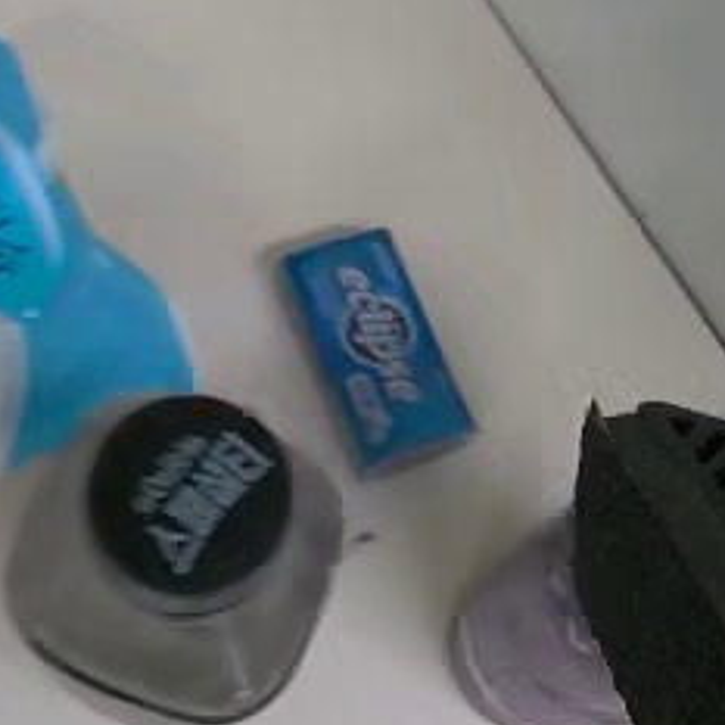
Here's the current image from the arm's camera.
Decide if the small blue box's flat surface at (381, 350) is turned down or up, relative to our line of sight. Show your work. Normal (right, down, forward): x=0.17, y=-0.35, z=-0.92
Result: up
